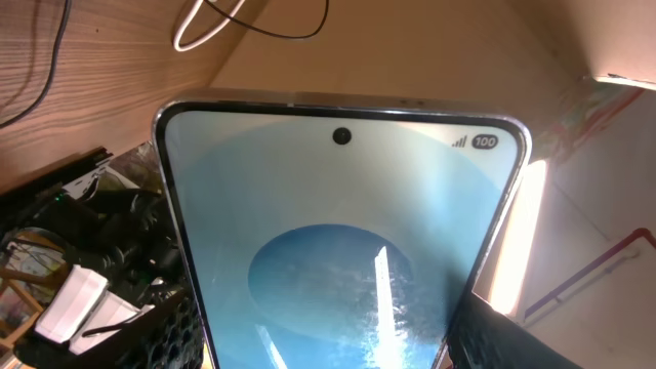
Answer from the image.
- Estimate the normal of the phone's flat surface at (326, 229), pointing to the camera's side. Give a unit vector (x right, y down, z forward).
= x=-0.03, y=0.50, z=-0.87
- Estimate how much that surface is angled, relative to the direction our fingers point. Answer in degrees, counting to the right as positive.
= -1
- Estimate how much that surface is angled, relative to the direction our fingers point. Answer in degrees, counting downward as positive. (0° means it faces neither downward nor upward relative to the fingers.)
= 4
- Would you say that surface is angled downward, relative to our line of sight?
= Yep.
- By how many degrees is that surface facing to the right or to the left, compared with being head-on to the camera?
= Left by 2 degrees.
